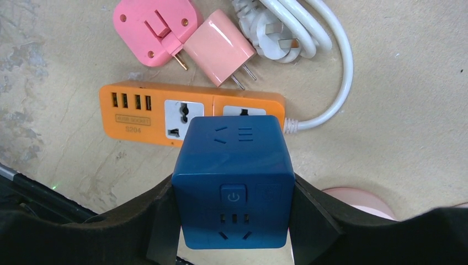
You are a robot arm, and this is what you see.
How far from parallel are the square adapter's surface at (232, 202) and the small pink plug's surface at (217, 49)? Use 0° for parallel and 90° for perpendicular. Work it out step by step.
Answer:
Normal (right, down, forward): x=-0.03, y=0.43, z=-0.90
Other normal: x=-0.18, y=0.30, z=-0.94
Result: 11°
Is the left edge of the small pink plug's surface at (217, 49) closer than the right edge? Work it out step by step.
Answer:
Normal (right, down, forward): x=-0.18, y=0.30, z=-0.94
Result: nope
